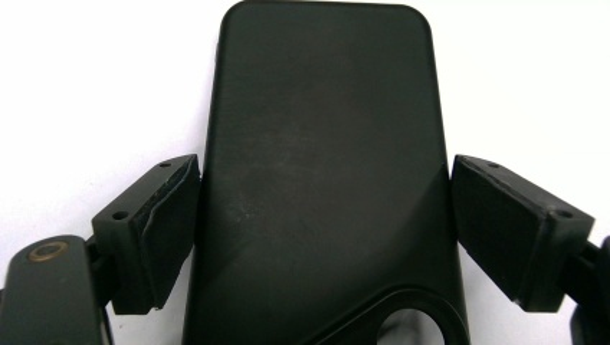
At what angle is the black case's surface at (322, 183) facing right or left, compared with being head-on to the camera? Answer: Right by 6 degrees.
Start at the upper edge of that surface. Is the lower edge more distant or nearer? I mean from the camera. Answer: Nearer.
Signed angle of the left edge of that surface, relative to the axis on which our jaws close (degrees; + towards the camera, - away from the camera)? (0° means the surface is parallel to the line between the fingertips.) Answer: 2
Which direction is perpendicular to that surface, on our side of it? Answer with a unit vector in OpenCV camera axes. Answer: [0.04, -0.27, -0.96]
